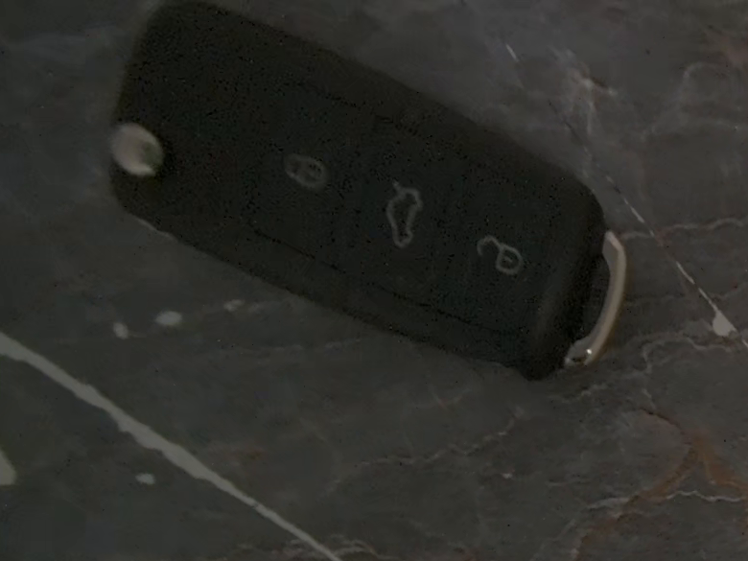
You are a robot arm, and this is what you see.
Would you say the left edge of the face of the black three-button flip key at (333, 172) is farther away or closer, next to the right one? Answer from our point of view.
farther away
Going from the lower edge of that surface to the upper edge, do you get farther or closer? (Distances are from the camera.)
farther
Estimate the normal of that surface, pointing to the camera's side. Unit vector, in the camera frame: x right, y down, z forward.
x=-0.48, y=-0.26, z=-0.84
